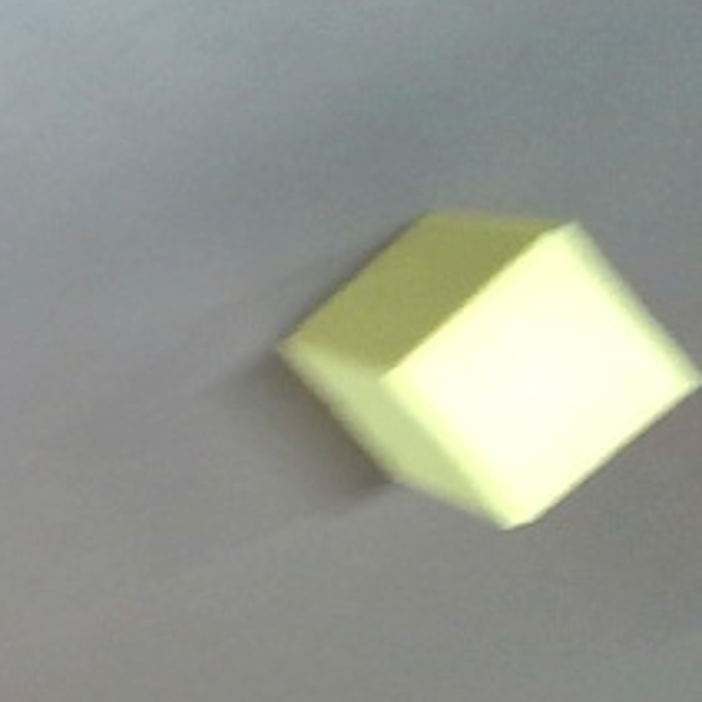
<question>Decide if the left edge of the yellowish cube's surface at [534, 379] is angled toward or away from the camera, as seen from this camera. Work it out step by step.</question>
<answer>Normal (right, down, forward): x=0.46, y=0.15, z=-0.88
Result: Toward.</answer>
